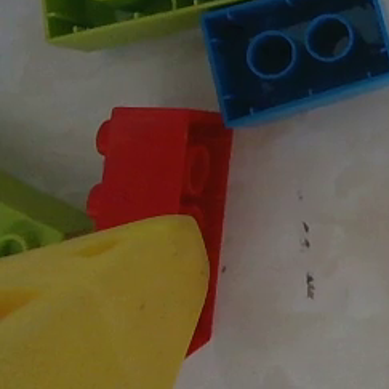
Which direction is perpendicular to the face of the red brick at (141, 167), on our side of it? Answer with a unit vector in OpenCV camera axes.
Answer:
x=-0.38, y=0.08, z=-0.92
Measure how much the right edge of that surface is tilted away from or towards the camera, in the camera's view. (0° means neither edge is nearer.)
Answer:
towards by 26 degrees
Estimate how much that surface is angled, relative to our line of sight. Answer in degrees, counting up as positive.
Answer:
-2
